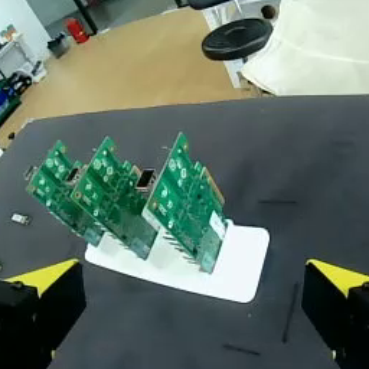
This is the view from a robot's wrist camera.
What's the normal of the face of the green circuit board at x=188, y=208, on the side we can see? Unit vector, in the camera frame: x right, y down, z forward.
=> [0.84, 0.08, -0.54]
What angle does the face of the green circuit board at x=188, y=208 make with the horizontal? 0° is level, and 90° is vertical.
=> 89°
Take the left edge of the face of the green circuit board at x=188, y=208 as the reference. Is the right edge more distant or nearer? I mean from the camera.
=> more distant
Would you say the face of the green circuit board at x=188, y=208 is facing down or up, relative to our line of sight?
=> down
